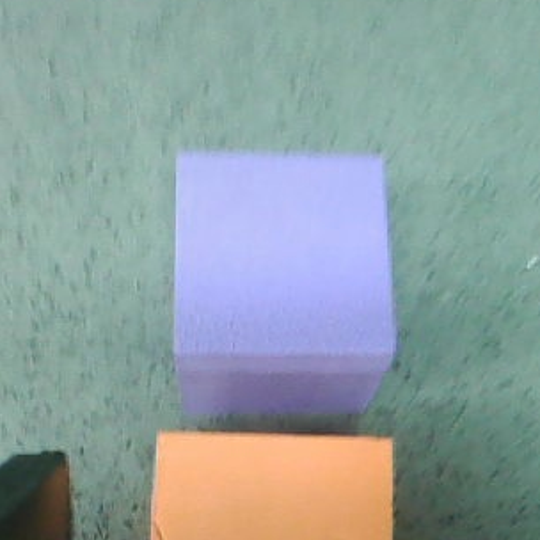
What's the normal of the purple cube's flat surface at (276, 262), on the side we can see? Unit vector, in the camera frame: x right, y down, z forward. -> x=0.02, y=-0.38, z=-0.92
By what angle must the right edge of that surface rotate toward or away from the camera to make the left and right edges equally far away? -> turn it toward the camera by 2 degrees
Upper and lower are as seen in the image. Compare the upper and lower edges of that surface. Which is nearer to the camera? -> the lower edge
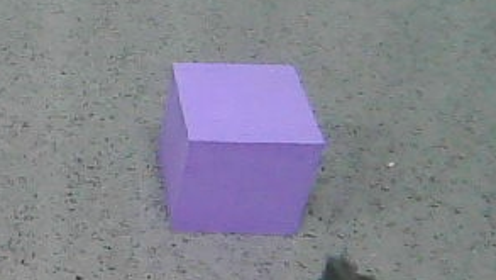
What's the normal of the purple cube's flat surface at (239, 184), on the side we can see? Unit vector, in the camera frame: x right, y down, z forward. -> x=0.18, y=0.64, z=-0.75
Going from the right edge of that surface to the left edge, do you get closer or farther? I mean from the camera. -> closer
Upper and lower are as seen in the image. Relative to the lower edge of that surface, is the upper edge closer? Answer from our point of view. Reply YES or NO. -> YES
